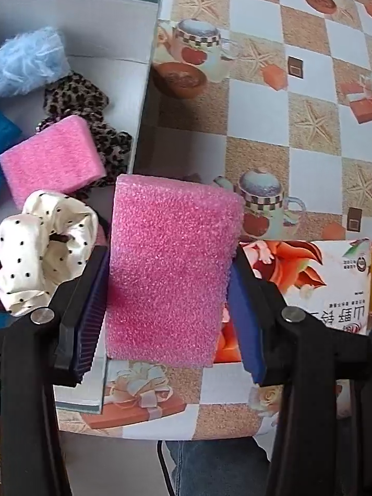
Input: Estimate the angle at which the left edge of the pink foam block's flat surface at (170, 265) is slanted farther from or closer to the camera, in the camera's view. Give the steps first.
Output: Normal (right, down, forward): [0.08, 0.26, -0.96]
Result: 2 degrees closer to the camera
